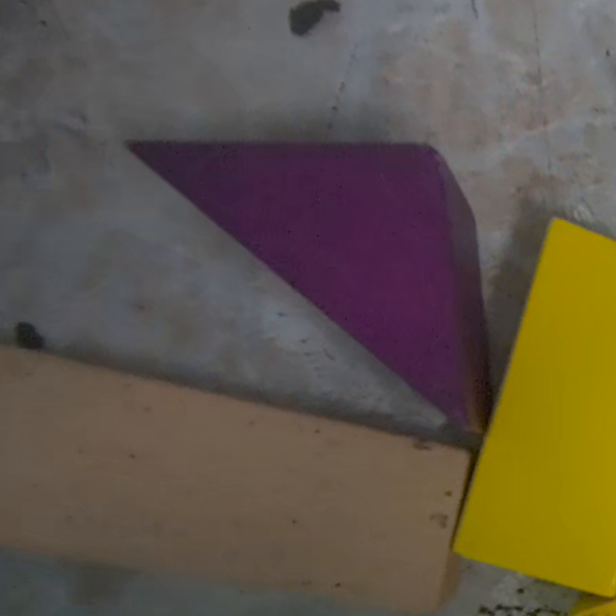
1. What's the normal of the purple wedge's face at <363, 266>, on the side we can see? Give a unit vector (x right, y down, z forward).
(-0.37, -0.10, -0.92)
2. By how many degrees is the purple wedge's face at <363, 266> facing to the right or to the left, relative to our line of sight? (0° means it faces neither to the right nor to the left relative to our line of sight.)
18 degrees left.
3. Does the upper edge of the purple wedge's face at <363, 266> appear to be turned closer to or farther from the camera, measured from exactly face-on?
Farther.
